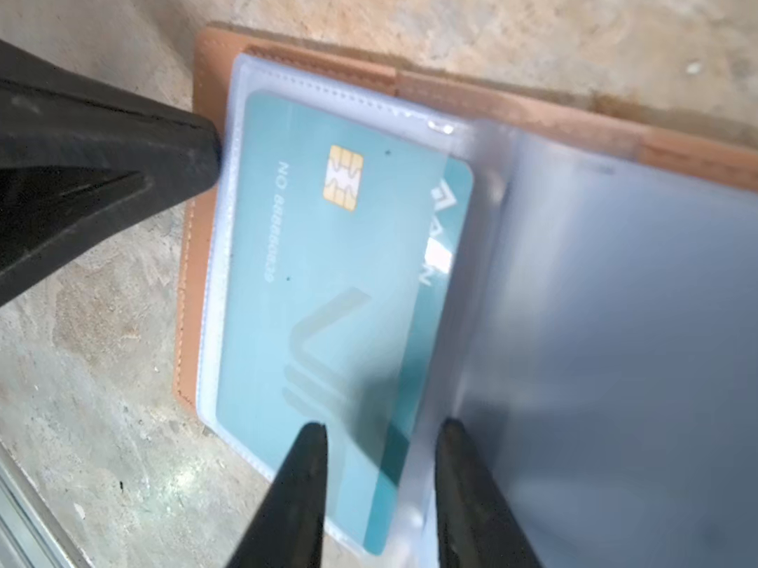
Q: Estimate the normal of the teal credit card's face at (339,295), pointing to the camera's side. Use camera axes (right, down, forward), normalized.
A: (-0.54, 0.31, -0.78)
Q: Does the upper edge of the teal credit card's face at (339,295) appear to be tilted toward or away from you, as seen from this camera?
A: Toward me.
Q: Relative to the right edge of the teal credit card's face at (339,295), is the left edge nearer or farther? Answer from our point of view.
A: Farther.
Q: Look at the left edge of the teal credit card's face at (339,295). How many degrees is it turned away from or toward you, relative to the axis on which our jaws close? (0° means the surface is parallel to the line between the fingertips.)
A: Away from me by 34°.
